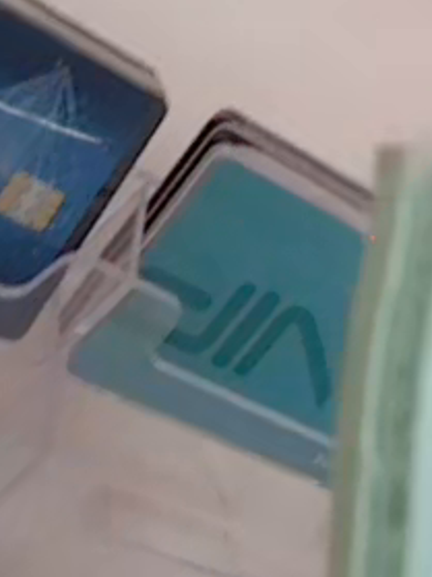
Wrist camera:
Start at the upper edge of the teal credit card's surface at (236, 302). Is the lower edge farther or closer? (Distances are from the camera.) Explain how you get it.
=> Normal (right, down, forward): x=0.24, y=0.59, z=-0.77
Result: Farther.
